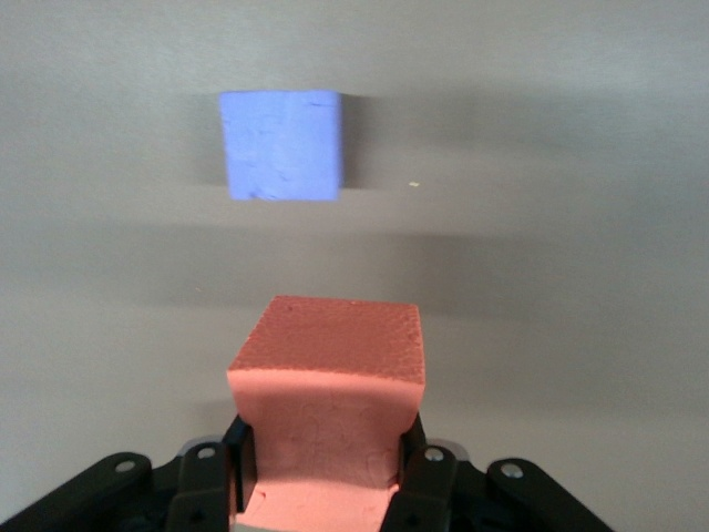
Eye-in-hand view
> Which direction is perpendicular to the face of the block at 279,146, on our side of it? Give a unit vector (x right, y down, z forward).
x=0.02, y=0.38, z=-0.92
